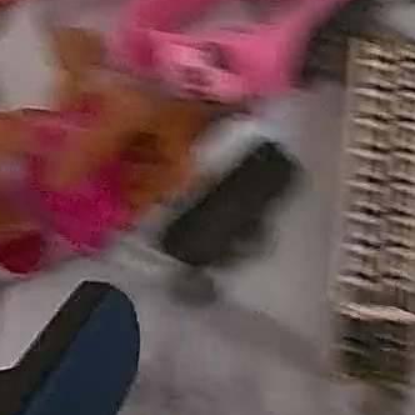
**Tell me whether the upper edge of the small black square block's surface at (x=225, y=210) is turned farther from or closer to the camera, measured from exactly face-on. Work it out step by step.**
Normal (right, down, forward): x=0.54, y=0.67, z=-0.51
Result: Closer.

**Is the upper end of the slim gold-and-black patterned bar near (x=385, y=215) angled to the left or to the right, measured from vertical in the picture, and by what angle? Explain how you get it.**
Ends: upper (x=390, y=36); lower (x=383, y=393)
Result: Right by 1 degree.

